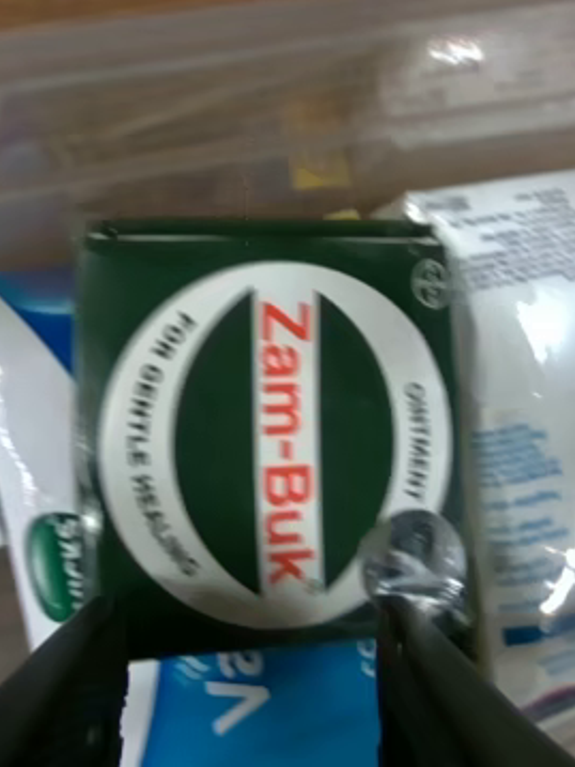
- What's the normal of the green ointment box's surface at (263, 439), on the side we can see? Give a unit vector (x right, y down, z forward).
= [0.24, -0.02, -0.97]
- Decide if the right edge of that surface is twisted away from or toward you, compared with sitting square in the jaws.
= Away.
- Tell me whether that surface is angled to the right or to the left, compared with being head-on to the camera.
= Right.
